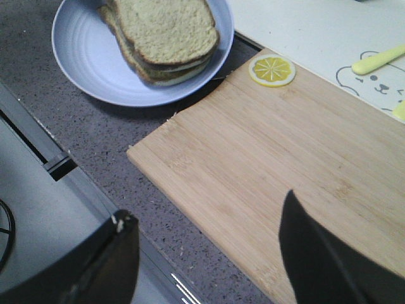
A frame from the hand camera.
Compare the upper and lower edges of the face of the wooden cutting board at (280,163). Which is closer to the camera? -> The lower edge.
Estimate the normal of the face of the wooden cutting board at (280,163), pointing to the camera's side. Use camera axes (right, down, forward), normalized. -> [-0.01, -0.56, -0.83]
